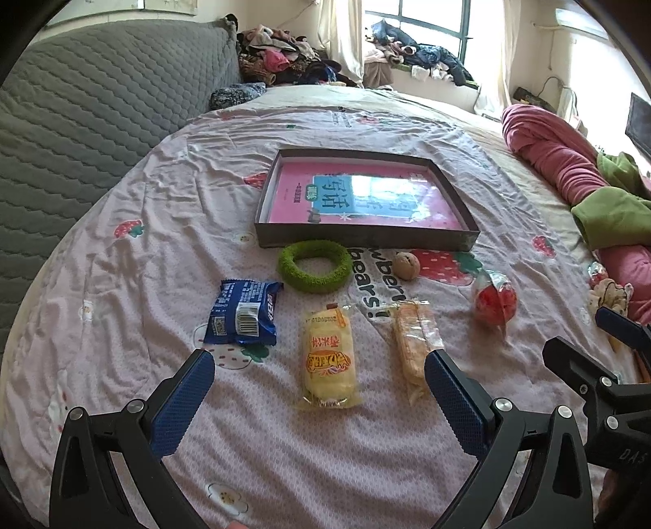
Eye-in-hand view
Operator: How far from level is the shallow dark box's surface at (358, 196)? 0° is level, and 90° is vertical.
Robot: 2 deg
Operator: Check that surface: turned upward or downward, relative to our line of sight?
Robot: up
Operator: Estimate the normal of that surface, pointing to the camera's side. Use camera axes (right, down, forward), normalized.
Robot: x=0.03, y=-0.65, z=-0.76
